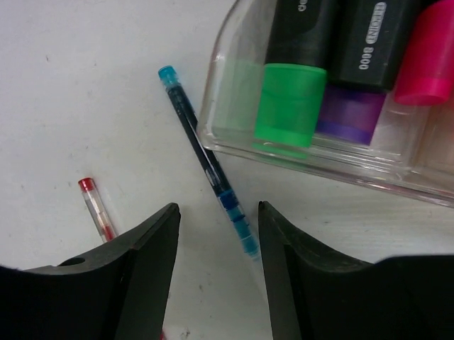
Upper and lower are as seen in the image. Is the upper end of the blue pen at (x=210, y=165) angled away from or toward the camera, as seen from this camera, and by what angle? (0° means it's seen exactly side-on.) 5 degrees away from the camera.
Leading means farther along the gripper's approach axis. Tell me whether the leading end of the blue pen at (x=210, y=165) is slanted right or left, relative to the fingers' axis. Left.
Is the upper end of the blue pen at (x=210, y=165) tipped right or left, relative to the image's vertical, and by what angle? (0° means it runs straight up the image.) 27 degrees left.
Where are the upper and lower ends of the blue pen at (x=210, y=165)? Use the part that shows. (x=161, y=68) and (x=258, y=259)
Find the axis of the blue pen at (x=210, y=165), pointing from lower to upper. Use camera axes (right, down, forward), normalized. (-0.45, -0.89, 0.03)
